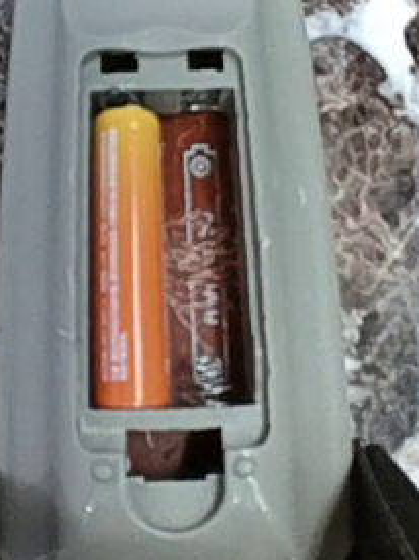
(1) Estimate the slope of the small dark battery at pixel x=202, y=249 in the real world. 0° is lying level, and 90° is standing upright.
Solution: 5°
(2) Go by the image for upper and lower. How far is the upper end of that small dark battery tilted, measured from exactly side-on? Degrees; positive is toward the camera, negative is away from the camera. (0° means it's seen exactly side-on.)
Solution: -20
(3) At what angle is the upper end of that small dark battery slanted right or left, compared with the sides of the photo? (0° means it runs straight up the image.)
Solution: left by 3°
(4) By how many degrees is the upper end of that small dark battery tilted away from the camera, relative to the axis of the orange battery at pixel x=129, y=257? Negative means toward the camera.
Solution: 3
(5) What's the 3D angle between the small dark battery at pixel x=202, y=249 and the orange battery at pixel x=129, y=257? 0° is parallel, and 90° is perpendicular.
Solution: 3°
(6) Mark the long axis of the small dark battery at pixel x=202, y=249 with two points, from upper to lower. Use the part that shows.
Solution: x=194, y=94 and x=208, y=404
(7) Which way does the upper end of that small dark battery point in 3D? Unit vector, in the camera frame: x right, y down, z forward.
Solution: [-0.05, -0.96, 0.28]
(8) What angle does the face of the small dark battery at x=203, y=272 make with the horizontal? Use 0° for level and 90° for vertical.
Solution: 6°
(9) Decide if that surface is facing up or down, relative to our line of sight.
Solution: up
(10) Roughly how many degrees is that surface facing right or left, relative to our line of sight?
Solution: right by 2°
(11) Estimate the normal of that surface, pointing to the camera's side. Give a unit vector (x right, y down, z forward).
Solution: [0.05, -0.28, -0.96]
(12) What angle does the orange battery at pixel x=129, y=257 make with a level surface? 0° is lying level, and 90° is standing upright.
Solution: 2°
